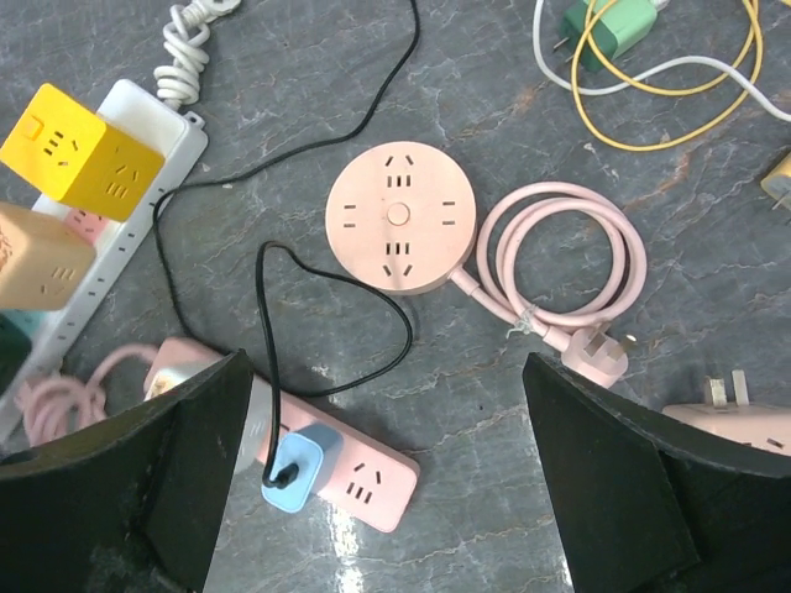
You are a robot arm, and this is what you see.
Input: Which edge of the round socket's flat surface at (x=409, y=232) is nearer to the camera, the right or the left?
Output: the right edge
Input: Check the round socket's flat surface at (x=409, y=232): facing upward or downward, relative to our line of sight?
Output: upward
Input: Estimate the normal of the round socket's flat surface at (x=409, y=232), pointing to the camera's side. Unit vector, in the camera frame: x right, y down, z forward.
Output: (-0.18, -0.10, -0.98)
